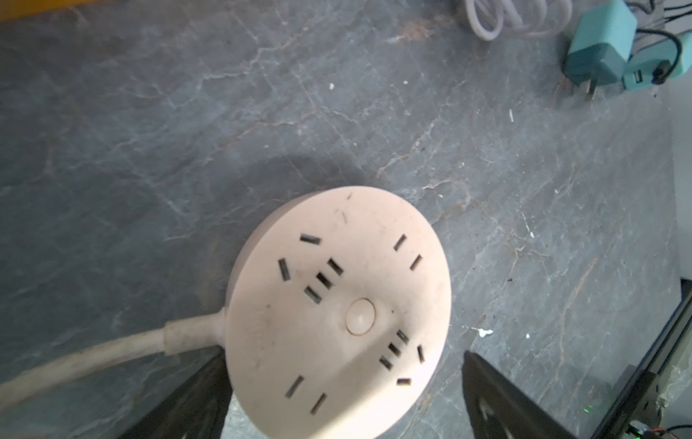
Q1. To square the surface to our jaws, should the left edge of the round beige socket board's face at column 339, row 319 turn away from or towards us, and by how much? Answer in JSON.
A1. {"turn": "away", "degrees": 23}

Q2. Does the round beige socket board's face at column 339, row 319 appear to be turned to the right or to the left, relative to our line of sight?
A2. right

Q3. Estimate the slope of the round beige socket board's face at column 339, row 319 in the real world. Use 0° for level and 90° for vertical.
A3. 4°

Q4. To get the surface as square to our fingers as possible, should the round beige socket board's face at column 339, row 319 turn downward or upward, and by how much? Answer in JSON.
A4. {"turn": "down", "degrees": 29}

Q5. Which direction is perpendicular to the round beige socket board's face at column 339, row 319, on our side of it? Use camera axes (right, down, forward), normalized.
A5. x=0.40, y=-0.05, z=-0.92

